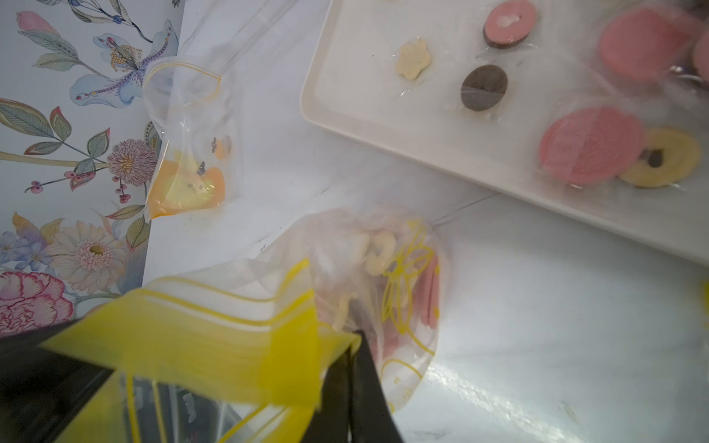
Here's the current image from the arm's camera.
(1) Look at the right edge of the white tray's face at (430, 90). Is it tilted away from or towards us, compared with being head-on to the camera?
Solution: towards
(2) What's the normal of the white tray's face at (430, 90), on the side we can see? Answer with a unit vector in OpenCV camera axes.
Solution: (-0.53, -0.06, -0.85)
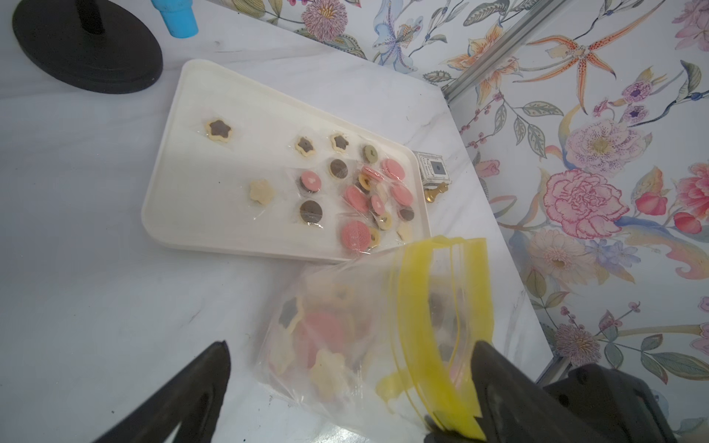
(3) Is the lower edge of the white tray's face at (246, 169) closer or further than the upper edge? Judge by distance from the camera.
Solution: closer
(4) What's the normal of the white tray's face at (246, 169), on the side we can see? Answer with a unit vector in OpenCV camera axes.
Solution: (0.54, -0.34, -0.77)
